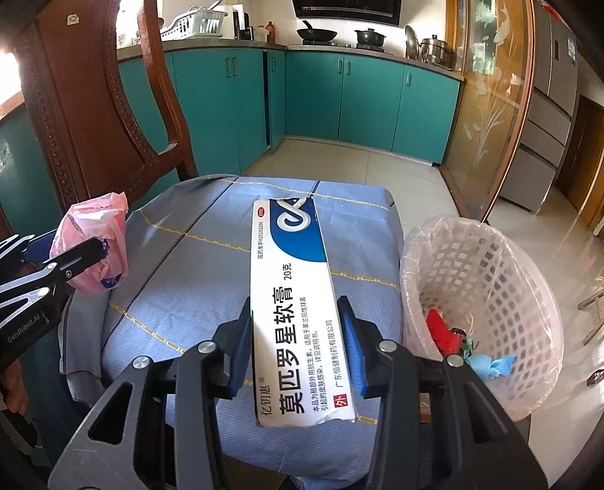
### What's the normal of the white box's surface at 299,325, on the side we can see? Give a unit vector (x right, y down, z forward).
(-0.03, -0.65, -0.76)

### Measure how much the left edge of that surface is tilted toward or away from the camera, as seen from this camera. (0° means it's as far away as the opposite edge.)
2° away.

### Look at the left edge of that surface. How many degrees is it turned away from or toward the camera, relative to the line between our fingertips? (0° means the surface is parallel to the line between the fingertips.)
3° away.

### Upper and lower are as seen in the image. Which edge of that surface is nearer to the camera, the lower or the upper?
Lower.

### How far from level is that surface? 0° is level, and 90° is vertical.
4°.

